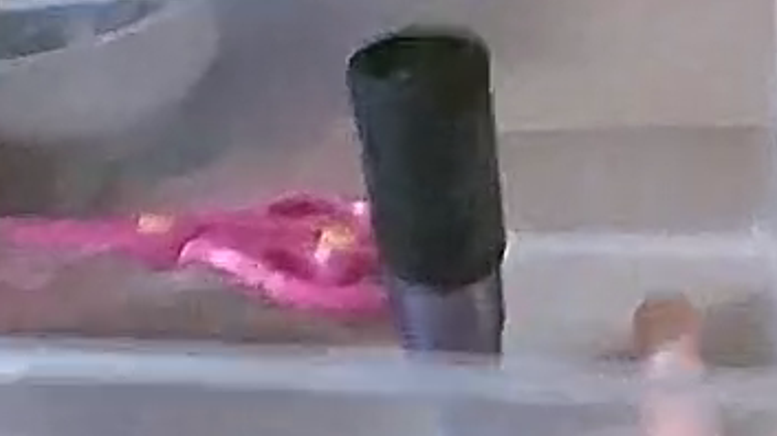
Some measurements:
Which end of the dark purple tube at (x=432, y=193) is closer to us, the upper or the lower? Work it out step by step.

Ends: upper (x=412, y=30); lower (x=452, y=356)
Axis, lower to upper (right, down, forward): [-0.12, -0.86, -0.50]
Result: Upper

